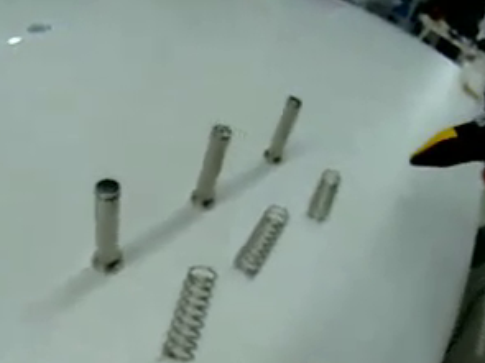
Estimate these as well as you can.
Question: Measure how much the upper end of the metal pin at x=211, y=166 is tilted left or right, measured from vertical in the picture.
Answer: right by 16°

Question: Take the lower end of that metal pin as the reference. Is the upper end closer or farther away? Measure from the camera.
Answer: closer

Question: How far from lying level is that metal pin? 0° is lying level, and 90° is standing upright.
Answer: 90°

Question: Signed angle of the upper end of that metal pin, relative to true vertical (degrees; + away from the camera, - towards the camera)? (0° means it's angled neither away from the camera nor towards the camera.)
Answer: 0

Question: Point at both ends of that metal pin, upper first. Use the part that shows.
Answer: x=223, y=124 and x=200, y=207

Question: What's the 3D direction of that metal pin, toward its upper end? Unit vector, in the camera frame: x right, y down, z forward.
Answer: (0.27, -0.73, -0.63)

